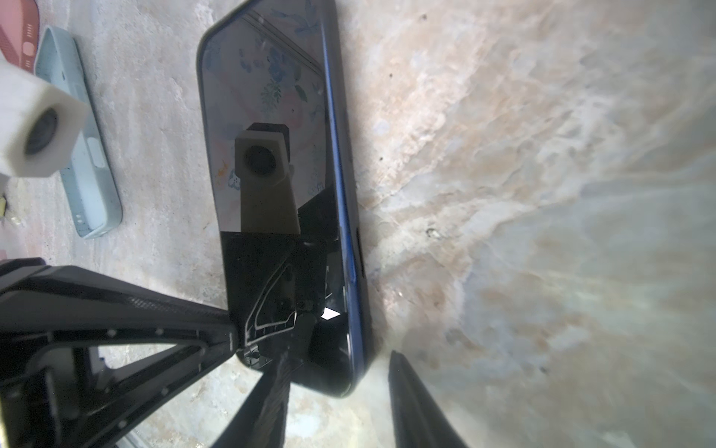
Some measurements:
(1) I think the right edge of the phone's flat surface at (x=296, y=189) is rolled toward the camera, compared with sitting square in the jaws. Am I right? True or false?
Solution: True
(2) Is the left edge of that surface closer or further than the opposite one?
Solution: Further
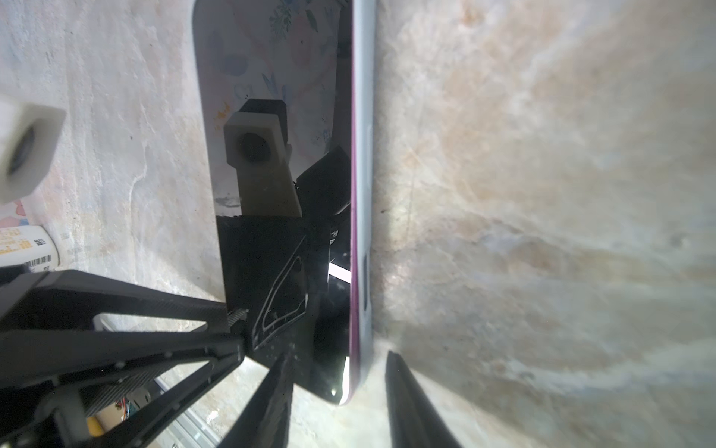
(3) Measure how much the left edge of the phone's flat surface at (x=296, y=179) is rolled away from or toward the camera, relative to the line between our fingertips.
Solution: Away by 26°
